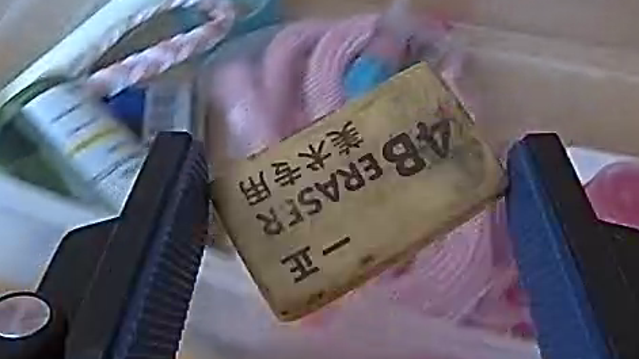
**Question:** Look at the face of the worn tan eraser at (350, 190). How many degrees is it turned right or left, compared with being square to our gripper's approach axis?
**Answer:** Right by 1 degree

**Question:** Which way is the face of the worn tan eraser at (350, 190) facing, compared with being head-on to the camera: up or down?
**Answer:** Up

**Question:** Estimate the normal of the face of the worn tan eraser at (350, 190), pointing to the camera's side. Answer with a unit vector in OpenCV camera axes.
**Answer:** x=-0.02, y=-0.26, z=-0.96

